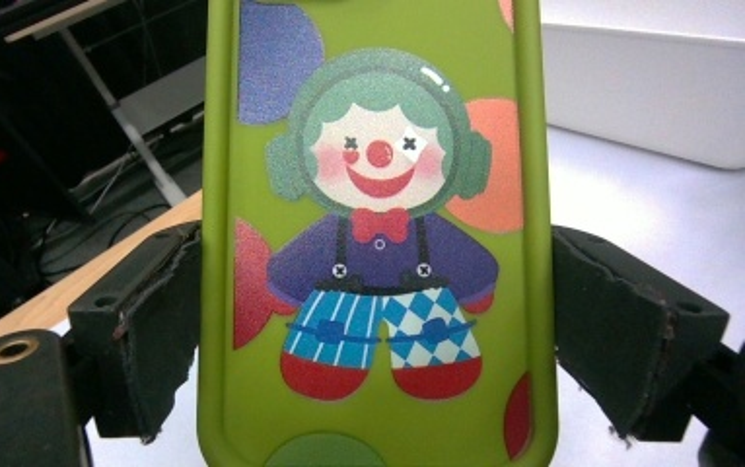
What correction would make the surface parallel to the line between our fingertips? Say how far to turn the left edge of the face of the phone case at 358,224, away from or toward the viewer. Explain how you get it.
Normal (right, down, forward): x=0.07, y=-0.08, z=-0.99
Line between the fingertips: x=1.00, y=0.00, z=0.09
Result: Turn it toward the viewer by 1 degree.
